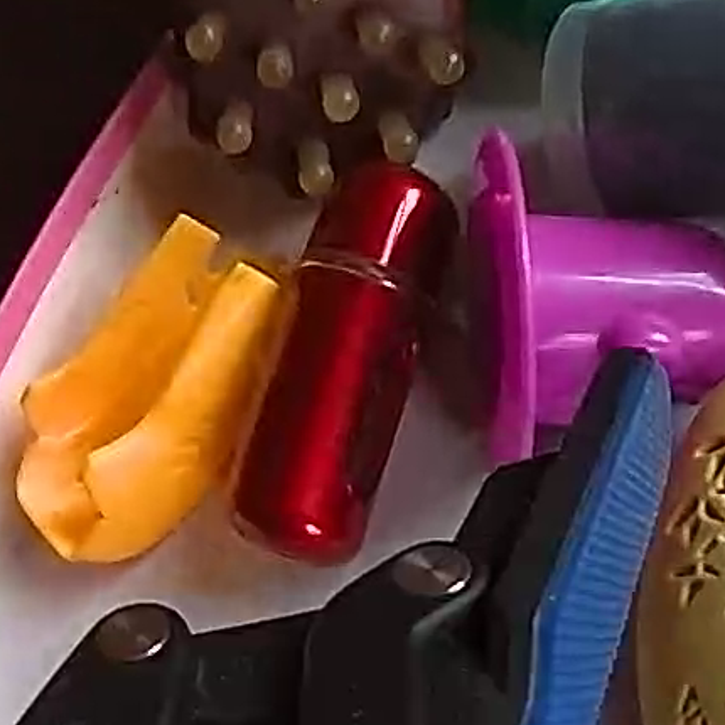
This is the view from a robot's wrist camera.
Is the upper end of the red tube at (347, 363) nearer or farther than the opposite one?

farther

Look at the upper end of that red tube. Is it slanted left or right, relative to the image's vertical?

right

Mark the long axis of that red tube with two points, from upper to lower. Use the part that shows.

(416, 170) and (290, 557)

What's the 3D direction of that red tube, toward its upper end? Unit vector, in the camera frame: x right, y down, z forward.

(0.33, -0.91, 0.25)

